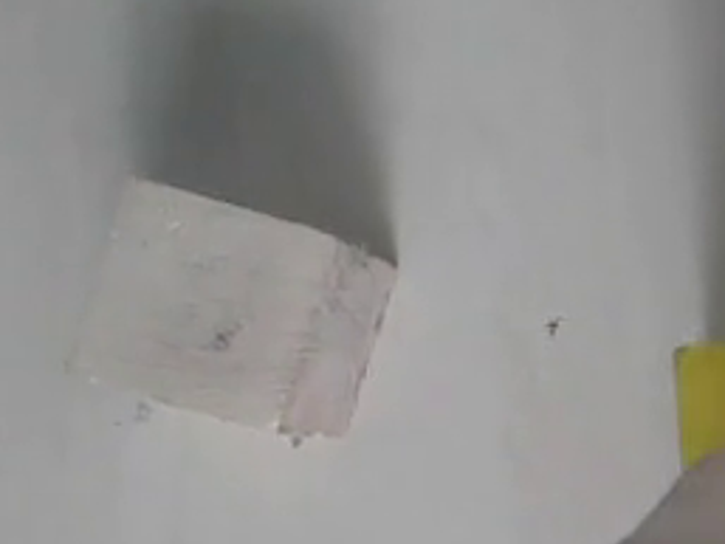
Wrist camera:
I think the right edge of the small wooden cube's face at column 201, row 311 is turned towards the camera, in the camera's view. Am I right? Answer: Yes
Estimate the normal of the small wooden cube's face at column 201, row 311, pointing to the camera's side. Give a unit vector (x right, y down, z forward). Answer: (-0.29, -0.15, -0.95)
